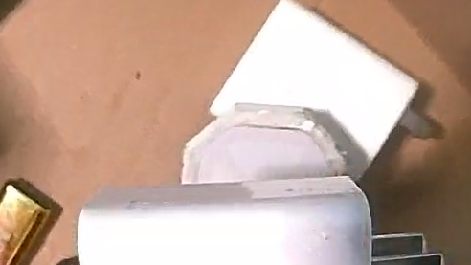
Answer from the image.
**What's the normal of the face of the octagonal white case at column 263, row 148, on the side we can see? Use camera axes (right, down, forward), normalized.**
[-0.05, 0.03, -1.00]

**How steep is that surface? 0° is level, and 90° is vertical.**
1 degree

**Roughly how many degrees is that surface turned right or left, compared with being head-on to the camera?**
0 degrees

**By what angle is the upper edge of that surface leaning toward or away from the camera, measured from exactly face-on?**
Toward by 3 degrees

